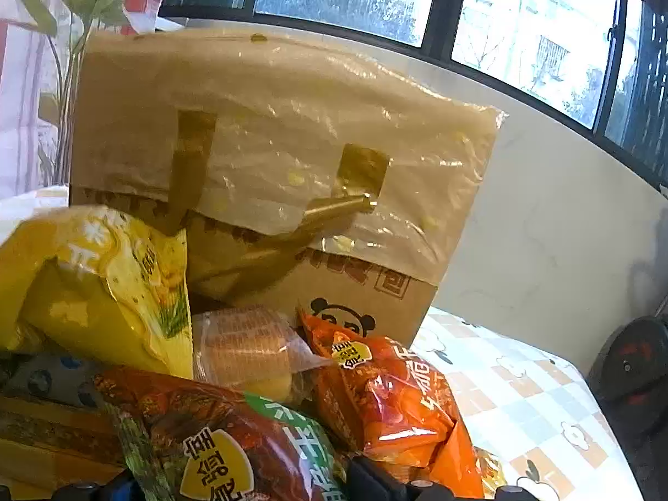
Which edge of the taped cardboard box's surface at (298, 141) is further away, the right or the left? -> Left
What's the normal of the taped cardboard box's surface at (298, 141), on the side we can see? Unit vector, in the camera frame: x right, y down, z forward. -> (-0.15, 0.28, -0.95)
